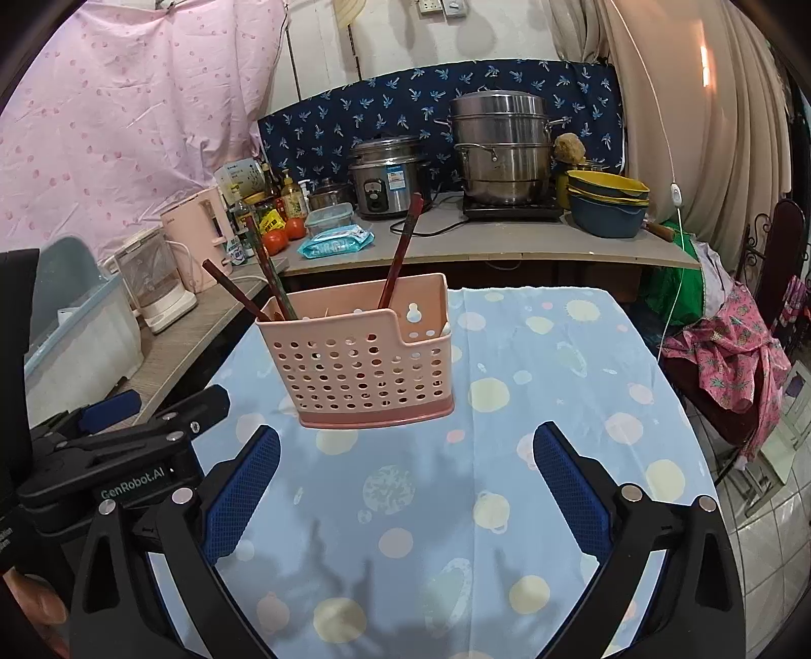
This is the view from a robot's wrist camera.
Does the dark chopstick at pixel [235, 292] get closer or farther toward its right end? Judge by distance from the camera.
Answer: Farther
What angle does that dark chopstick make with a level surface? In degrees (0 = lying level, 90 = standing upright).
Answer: 68°
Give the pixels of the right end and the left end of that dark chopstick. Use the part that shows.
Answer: [269, 323] and [204, 261]
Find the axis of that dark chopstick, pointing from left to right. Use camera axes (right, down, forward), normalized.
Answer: (0.44, 0.59, 0.68)
